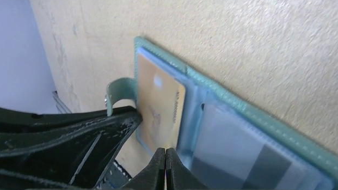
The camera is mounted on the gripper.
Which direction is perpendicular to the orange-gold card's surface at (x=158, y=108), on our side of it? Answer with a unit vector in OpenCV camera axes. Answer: (-0.80, 0.25, -0.54)
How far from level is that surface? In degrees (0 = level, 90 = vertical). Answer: 1 deg
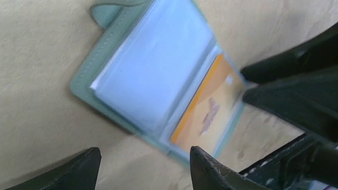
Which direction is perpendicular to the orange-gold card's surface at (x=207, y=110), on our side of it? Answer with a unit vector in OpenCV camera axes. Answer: (0.62, 0.12, -0.78)
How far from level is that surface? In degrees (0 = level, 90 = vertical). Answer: 3 deg
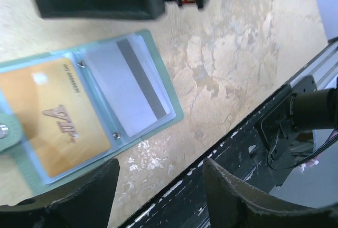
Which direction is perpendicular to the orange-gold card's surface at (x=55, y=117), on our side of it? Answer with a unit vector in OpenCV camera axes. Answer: (0.52, -0.12, -0.85)
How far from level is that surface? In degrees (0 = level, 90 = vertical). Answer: 0 deg
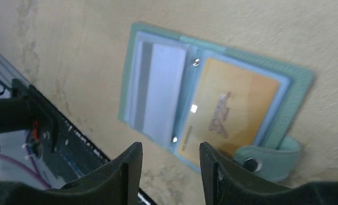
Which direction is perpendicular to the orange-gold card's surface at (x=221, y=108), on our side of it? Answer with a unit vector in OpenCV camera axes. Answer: (-0.69, 0.00, -0.72)
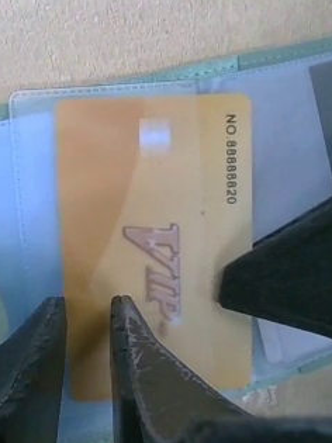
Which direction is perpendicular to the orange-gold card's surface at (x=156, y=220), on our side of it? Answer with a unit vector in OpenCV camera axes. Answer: (0.27, 0.05, -0.96)
